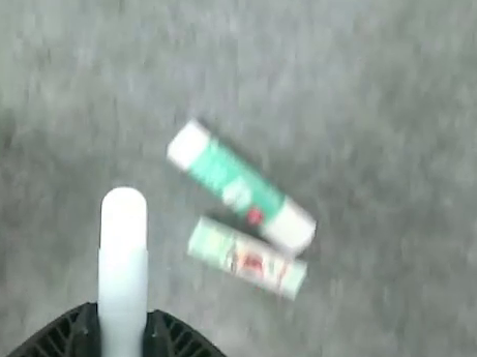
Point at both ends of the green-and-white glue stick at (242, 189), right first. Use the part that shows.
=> (309, 242) and (176, 136)
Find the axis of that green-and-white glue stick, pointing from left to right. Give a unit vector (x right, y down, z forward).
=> x=0.77, y=0.62, z=0.15
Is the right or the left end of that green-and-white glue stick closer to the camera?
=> the left end
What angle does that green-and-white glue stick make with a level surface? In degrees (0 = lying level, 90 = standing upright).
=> 1 deg
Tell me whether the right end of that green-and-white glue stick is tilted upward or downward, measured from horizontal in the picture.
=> downward
